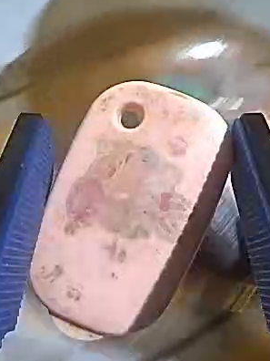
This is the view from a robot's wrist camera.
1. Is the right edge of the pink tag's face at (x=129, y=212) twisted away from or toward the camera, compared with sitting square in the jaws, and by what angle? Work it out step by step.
Normal (right, down, forward): x=-0.03, y=-0.21, z=-0.98
Line between the fingertips: x=1.00, y=0.00, z=0.01
Result: 3 degrees toward the camera
